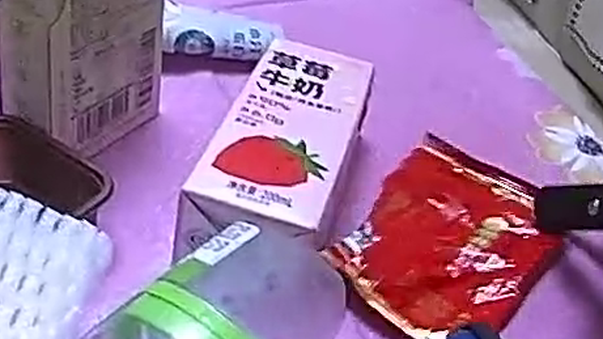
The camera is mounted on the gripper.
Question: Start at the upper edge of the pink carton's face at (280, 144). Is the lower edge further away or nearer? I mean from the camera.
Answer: nearer

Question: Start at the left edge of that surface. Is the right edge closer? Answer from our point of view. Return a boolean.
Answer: false

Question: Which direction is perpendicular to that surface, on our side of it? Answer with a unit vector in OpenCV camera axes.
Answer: [0.19, -0.79, -0.59]

